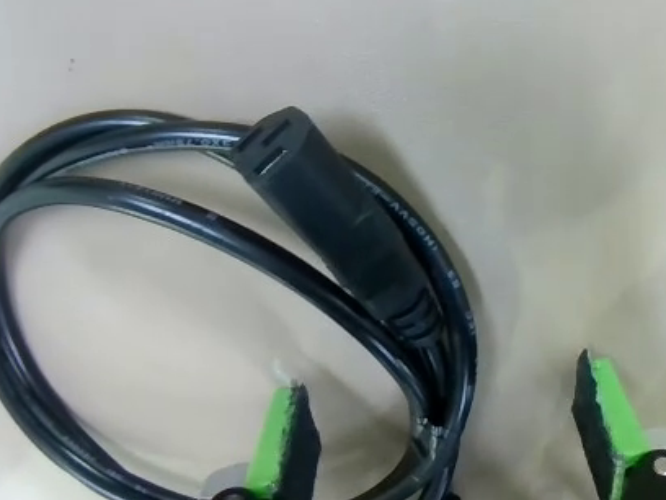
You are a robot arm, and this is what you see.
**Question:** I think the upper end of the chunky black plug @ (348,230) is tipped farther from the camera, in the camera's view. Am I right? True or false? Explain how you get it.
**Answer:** Ends: upper (261,119); lower (437,340)
Axis, lower to upper (right, down, forward): [-0.54, -0.64, -0.55]
Result: false

